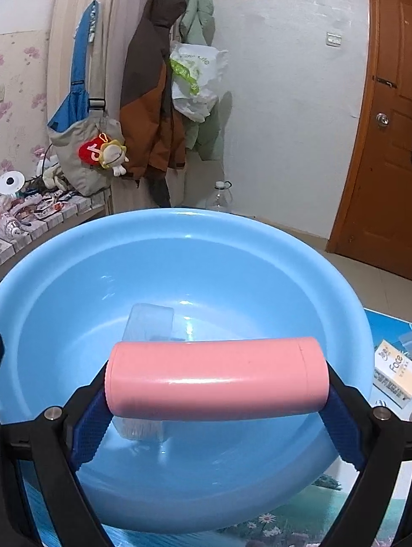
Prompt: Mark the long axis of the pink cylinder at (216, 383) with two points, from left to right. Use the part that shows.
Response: (104, 379) and (328, 374)

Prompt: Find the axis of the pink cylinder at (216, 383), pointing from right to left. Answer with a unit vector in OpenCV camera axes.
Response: [-1.00, 0.02, 0.03]

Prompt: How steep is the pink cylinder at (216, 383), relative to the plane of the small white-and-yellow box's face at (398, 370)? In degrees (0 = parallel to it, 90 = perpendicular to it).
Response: 5°

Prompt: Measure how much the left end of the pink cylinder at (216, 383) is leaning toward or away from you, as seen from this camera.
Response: 0°

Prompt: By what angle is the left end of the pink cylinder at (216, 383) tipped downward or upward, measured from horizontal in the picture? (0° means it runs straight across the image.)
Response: 1° down

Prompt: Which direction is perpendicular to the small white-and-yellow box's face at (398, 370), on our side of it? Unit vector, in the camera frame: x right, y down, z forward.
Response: [0.05, -0.82, -0.56]

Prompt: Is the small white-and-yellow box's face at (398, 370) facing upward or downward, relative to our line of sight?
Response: up

